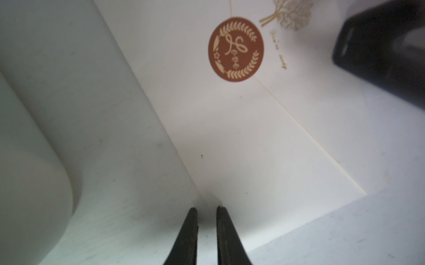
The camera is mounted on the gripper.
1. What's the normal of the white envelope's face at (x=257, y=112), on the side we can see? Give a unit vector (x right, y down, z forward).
x=0.03, y=0.20, z=-0.98
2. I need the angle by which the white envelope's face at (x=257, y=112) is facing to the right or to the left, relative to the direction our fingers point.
to the right by 1°
